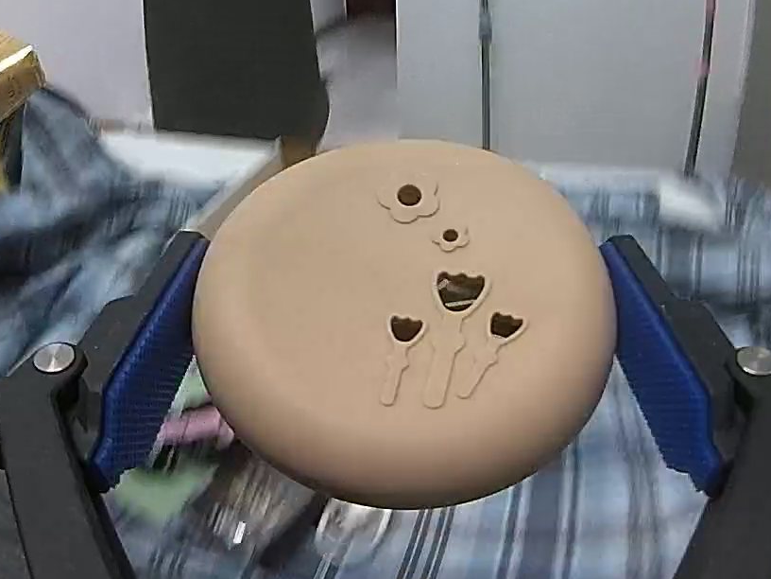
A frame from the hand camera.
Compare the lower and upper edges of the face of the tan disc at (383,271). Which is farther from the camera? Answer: The upper edge.
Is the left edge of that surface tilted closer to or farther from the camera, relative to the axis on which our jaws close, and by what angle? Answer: 1° closer to the camera.
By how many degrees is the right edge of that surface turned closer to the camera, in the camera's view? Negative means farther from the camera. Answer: 0
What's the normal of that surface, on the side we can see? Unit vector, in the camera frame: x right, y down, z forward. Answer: [0.00, -0.54, -0.84]
